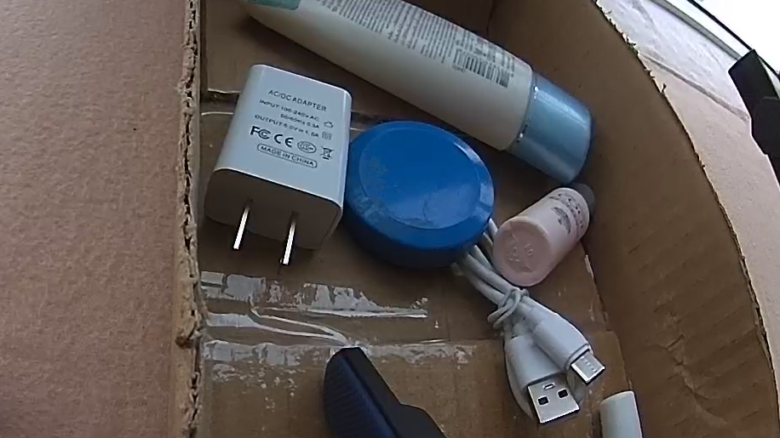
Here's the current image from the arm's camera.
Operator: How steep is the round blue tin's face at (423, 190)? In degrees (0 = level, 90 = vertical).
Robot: 11 degrees
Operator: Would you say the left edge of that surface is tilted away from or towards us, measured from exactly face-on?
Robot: towards
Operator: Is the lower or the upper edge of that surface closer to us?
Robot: lower
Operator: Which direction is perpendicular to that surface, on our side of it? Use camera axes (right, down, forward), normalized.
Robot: [0.24, -0.55, -0.80]
